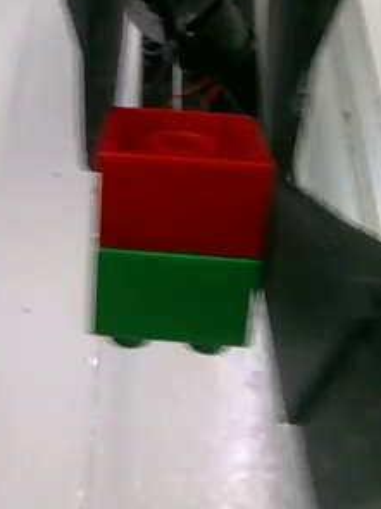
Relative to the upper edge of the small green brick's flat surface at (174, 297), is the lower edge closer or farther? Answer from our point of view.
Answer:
farther
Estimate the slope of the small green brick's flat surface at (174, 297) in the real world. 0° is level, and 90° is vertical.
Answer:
57 degrees
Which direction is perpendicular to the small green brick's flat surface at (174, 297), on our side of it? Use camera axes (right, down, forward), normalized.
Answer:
(0.01, 0.45, -0.89)
